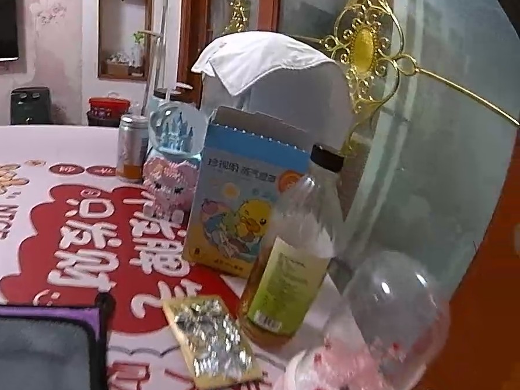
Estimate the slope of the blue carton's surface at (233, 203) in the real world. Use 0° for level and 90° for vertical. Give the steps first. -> Normal (right, down, forward): (0.05, 0.39, -0.92)
Up: (0.29, -0.89, -0.35)
Result: 89°
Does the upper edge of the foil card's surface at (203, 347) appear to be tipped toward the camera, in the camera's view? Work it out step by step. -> Normal (right, down, forward): (0.27, -0.89, -0.37)
Result: no
